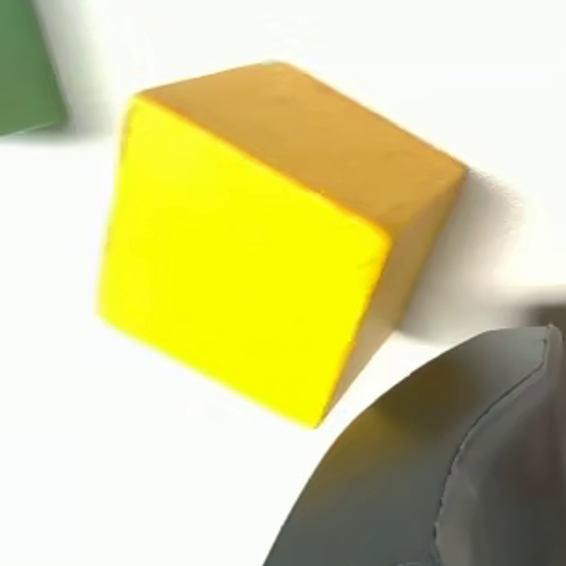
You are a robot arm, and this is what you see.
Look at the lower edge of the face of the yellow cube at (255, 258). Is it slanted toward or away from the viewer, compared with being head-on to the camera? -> away
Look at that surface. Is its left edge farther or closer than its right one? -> farther
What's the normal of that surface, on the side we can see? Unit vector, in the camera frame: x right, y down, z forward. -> x=-0.45, y=0.36, z=-0.82
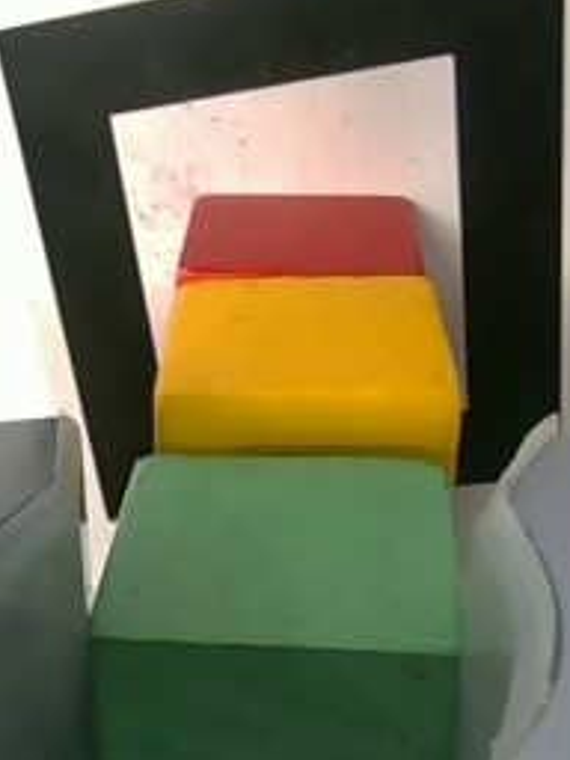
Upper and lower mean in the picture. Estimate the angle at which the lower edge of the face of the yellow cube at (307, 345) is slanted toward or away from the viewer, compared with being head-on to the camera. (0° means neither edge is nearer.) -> toward by 63°
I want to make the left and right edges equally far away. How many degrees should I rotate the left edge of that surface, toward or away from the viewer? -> 0°
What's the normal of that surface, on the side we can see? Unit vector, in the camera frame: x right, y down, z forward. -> x=0.00, y=-0.88, z=-0.47
